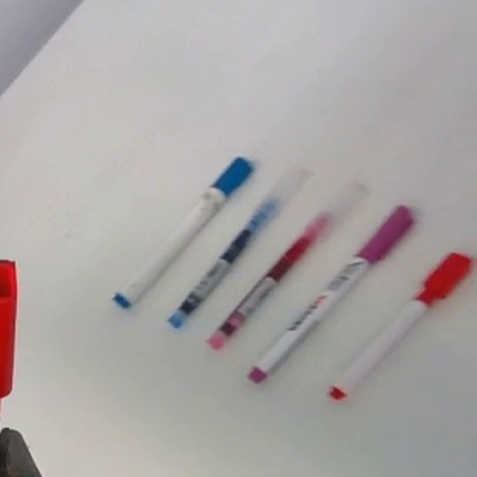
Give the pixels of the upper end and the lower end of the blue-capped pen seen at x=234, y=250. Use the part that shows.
x=302, y=166 and x=173, y=326
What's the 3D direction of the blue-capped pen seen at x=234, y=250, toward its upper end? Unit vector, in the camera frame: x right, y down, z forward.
[0.55, -0.72, 0.42]
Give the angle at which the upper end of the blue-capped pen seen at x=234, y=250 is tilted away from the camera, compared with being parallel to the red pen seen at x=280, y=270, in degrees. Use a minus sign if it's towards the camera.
1
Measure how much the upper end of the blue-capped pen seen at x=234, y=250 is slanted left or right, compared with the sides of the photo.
right by 39 deg
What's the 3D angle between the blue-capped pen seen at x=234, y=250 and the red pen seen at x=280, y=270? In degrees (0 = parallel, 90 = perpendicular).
4 deg
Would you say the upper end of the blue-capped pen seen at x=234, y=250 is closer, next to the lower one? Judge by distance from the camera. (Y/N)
N
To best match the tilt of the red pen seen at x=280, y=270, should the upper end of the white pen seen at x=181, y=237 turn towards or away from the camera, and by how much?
turn it away from the camera by 4 deg
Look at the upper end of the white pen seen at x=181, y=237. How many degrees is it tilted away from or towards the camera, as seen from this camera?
away by 17 deg
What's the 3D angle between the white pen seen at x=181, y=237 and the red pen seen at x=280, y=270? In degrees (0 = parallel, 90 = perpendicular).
4 deg
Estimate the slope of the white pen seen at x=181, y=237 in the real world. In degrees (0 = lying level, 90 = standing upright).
1 deg
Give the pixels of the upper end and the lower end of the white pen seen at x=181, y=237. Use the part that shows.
x=247, y=159 and x=122, y=307
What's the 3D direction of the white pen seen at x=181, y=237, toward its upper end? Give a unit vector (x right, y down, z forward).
[0.59, -0.74, 0.33]
